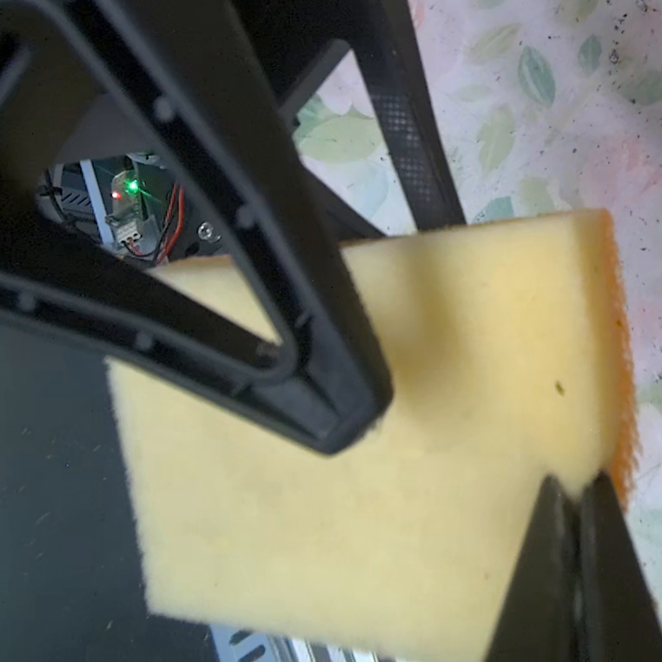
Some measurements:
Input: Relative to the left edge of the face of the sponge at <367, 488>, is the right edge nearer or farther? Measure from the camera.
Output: Nearer.
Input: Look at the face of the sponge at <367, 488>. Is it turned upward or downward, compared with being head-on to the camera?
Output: Down.
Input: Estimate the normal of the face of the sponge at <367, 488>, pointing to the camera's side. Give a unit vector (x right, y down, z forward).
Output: [-0.63, 0.23, -0.74]
